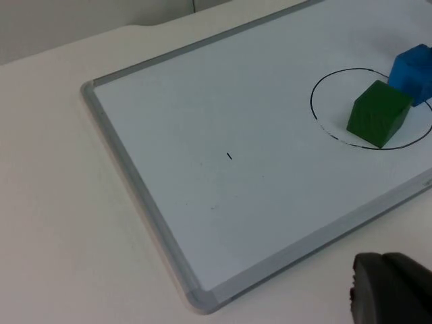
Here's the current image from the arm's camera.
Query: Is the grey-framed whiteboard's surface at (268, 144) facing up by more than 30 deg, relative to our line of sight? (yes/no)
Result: Yes
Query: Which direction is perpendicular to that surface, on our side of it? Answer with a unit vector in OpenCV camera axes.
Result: (-0.06, -0.65, -0.76)
